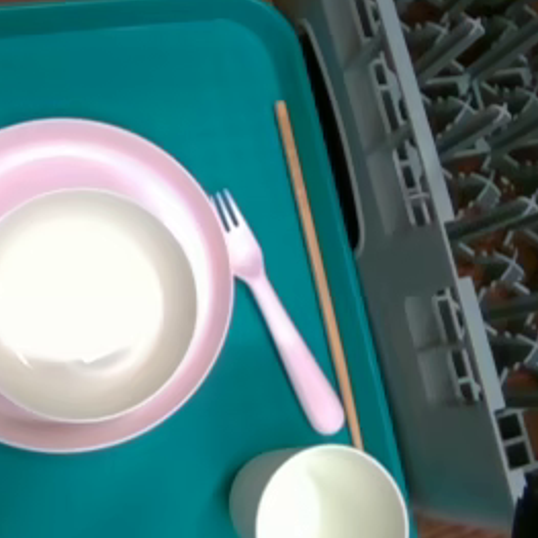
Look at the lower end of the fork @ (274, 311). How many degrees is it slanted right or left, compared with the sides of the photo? 26° right
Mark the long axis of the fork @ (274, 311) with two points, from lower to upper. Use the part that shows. (334, 432) and (215, 194)
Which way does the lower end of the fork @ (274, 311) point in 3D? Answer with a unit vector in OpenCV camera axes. (0.45, 0.89, -0.02)
